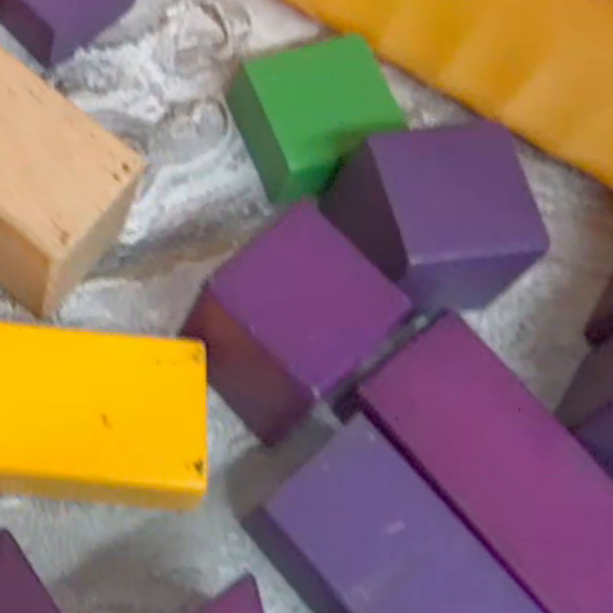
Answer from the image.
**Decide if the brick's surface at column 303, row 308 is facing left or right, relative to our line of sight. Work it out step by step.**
Normal (right, down, forward): x=0.31, y=-0.38, z=-0.87
Result: Right.

